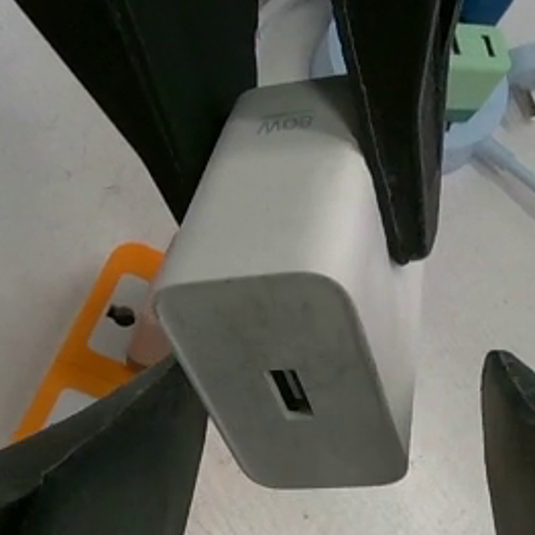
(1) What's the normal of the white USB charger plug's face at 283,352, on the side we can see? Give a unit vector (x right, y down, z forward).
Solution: (-0.09, 0.67, -0.73)
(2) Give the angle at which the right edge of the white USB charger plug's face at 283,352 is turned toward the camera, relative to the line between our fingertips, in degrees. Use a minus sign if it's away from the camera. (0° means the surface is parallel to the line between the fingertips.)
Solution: -1
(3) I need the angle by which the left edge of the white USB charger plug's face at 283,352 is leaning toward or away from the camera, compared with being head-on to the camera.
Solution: 6° away from the camera.
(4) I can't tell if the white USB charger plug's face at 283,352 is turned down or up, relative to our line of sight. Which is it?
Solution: Down.
